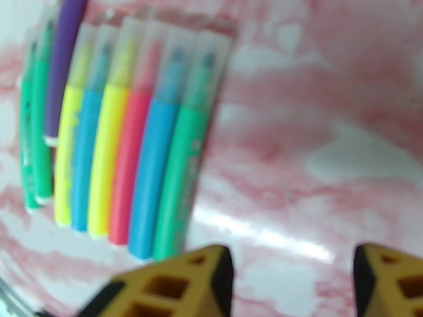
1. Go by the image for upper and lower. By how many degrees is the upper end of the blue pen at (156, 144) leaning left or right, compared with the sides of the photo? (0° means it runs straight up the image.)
12 deg right
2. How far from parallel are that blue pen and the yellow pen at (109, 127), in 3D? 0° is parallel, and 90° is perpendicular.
2 deg
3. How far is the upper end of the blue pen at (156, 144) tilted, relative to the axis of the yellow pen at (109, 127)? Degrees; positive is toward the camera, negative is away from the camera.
-2
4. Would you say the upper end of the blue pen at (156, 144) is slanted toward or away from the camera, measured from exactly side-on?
toward
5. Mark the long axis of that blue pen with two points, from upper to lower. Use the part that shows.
(186, 30) and (138, 258)
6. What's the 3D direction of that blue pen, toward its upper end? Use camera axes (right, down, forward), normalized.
[0.25, -0.93, -0.27]
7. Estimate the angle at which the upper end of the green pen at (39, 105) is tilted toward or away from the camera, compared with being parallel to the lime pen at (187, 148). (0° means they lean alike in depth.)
2 deg away
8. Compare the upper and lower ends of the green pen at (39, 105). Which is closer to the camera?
upper
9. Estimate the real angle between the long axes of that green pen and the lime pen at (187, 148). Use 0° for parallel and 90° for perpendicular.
8 deg
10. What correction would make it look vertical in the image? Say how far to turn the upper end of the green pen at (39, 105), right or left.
turn it 2 deg left
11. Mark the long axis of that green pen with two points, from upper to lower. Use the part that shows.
(50, 6) and (44, 204)
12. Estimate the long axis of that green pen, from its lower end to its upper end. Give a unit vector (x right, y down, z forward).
[0.11, -0.95, -0.29]
